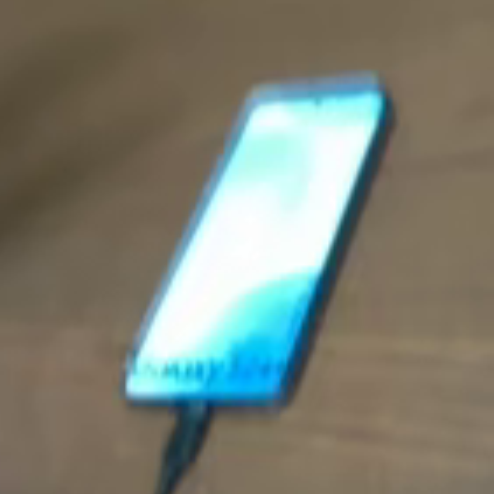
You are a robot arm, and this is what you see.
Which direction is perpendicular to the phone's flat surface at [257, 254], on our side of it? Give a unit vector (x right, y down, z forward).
[-0.47, -0.61, -0.64]
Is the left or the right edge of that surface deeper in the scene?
left
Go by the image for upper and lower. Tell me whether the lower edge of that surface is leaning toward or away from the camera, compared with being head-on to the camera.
toward
